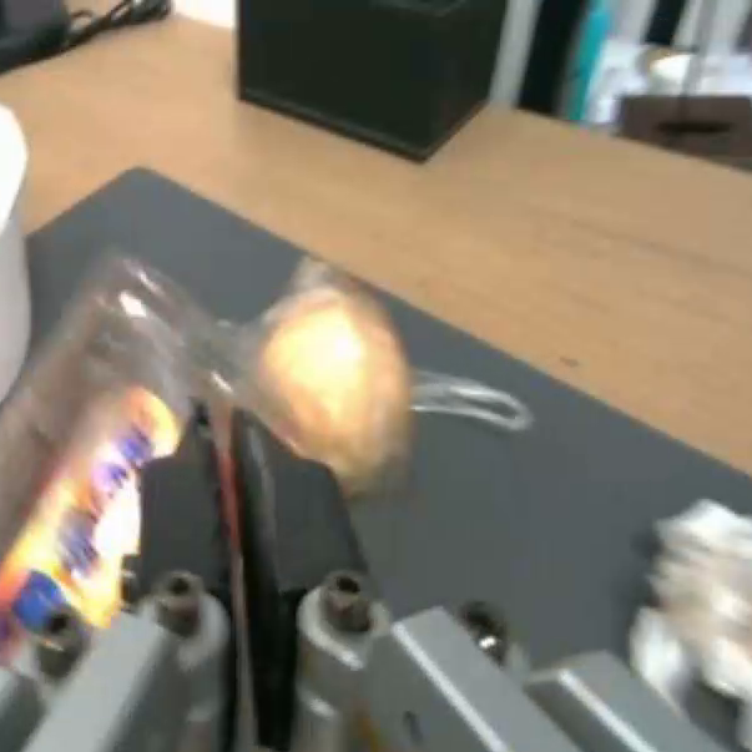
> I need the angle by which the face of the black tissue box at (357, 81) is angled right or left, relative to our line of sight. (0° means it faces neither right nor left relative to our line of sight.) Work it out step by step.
Normal (right, down, forward): x=-0.52, y=0.49, z=-0.70
Result: 33° left.
